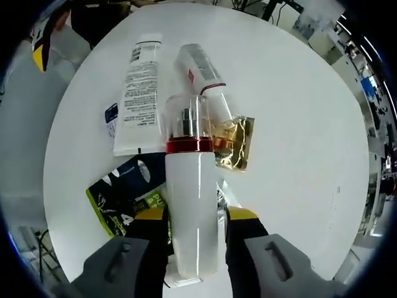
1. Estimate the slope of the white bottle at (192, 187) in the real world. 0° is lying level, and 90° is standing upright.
4 deg
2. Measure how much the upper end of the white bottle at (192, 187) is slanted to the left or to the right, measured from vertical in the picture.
left by 3 deg
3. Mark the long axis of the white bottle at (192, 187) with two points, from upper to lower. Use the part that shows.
(188, 95) and (198, 277)
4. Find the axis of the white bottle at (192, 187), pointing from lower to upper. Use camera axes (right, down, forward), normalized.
(-0.06, -0.97, 0.23)
